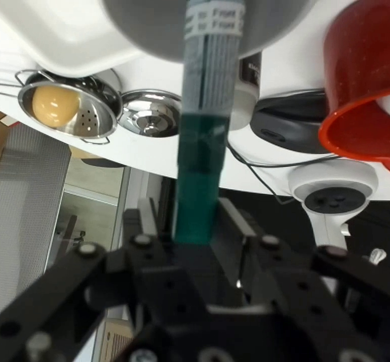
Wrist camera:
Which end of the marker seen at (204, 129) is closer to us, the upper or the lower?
upper
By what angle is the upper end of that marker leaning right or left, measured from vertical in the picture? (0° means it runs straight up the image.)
right by 6°
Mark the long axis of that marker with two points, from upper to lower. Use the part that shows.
(217, 0) and (192, 246)
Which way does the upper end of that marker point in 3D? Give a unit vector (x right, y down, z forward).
x=0.09, y=-0.91, z=-0.40
